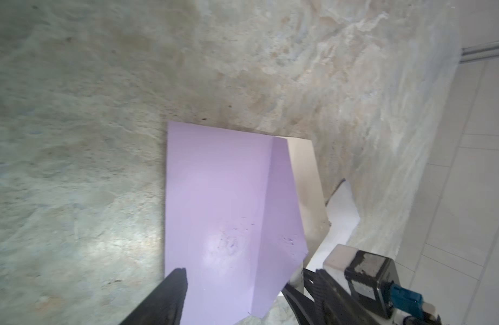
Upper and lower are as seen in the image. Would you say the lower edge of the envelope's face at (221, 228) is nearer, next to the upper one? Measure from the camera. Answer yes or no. no
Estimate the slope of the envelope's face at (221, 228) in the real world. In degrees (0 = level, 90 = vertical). 0 degrees
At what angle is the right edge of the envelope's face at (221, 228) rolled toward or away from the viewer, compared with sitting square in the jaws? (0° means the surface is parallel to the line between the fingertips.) 32 degrees away from the viewer
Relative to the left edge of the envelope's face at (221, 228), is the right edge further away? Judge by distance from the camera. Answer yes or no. yes
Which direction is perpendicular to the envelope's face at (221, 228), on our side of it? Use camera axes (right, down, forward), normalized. (0.54, 0.19, -0.82)
